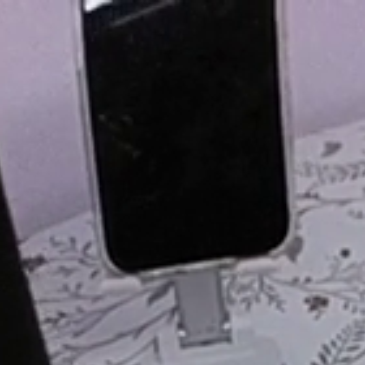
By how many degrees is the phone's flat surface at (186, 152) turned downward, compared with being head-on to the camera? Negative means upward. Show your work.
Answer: Normal (right, down, forward): (-0.05, 0.05, -1.00)
Result: 1
